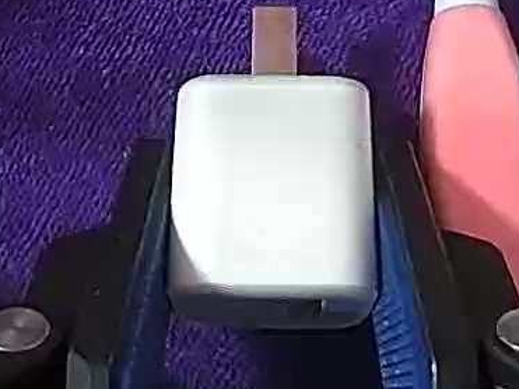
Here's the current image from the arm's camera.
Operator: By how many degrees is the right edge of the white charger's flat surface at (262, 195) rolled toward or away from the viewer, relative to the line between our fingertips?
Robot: 5 deg toward the viewer
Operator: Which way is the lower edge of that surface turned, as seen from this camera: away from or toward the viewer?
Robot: toward the viewer
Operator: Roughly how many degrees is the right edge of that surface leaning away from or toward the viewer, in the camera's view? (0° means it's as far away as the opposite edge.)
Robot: 6 deg toward the viewer
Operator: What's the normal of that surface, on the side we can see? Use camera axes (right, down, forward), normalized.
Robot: (-0.11, -0.31, -0.95)
